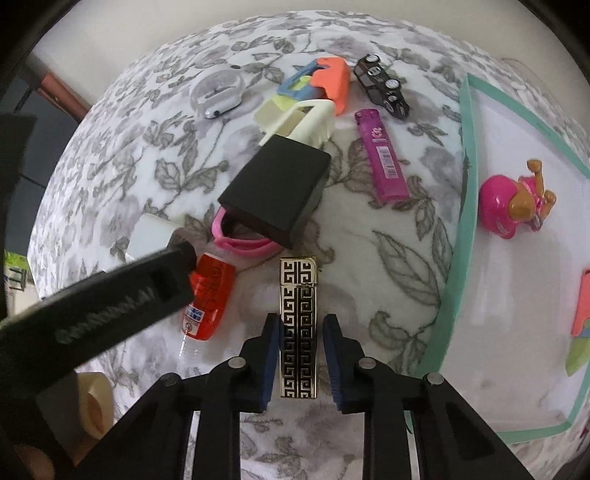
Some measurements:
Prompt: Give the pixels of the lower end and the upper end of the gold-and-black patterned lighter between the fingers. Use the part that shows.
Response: (299, 398) and (297, 257)

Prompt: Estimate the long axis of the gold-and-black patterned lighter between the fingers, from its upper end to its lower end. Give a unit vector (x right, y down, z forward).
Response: x=0.01, y=0.95, z=-0.30

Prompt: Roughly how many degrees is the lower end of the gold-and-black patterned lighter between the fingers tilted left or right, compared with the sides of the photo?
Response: 1° right

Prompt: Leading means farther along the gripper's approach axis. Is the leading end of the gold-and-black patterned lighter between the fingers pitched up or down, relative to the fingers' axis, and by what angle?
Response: 63° up

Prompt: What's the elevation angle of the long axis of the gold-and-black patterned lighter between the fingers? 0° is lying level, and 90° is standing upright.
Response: 1°

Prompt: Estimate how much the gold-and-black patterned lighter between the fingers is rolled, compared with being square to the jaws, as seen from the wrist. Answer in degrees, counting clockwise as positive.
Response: -1

